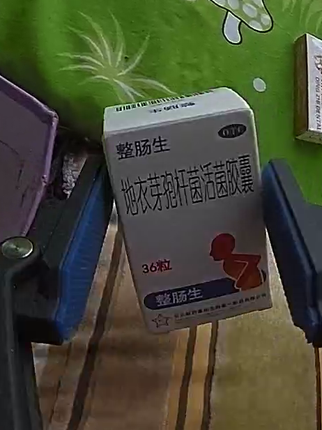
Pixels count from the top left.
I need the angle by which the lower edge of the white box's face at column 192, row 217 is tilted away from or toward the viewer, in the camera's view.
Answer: away from the viewer by 21°
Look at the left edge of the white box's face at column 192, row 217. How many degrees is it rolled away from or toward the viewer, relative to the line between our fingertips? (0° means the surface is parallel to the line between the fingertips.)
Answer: toward the viewer by 9°
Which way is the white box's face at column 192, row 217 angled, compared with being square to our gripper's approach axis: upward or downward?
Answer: upward
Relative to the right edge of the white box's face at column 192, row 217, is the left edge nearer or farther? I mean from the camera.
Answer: nearer
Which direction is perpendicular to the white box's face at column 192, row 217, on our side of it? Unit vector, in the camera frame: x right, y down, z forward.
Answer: x=0.11, y=0.36, z=-0.93
